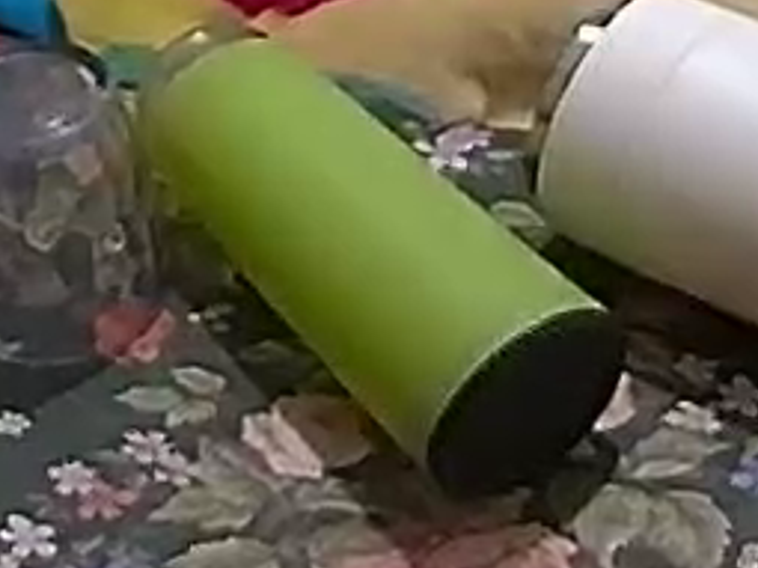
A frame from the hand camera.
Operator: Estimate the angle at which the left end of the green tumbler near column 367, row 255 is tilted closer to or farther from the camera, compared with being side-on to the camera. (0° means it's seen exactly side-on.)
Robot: 38 degrees farther
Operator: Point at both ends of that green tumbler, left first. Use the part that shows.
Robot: column 168, row 54 and column 570, row 448
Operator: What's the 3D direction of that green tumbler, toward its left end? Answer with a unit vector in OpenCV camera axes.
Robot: (-0.56, -0.59, 0.58)
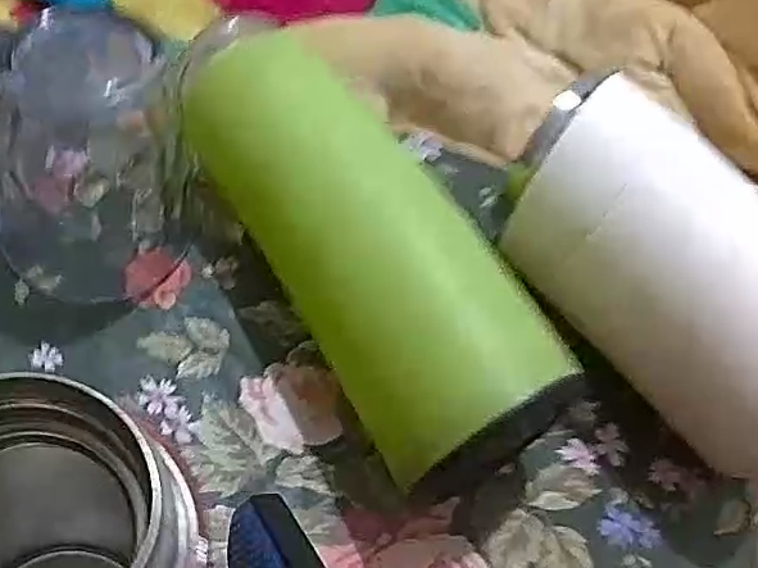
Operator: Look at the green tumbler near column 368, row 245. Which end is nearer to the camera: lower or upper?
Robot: lower
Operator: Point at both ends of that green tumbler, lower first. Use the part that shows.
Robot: column 498, row 464 and column 217, row 38
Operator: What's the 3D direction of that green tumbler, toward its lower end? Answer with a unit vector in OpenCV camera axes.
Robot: (0.50, 0.76, -0.40)
